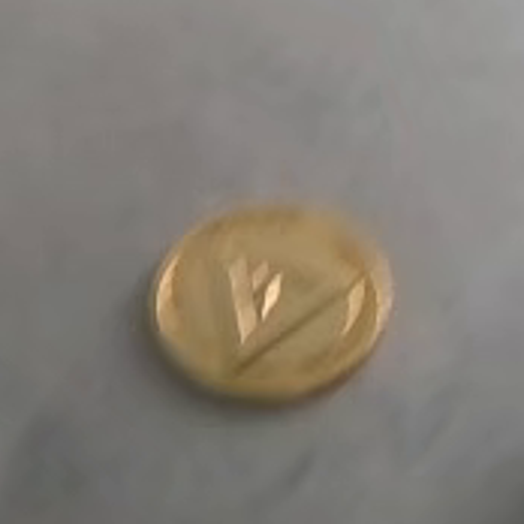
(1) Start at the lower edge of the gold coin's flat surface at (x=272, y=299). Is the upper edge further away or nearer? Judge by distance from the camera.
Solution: further away
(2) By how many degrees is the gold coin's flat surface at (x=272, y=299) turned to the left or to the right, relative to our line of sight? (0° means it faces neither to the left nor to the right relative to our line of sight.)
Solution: 0 degrees
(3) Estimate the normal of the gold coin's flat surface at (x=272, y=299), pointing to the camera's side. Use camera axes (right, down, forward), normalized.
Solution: (-0.01, -0.54, -0.84)
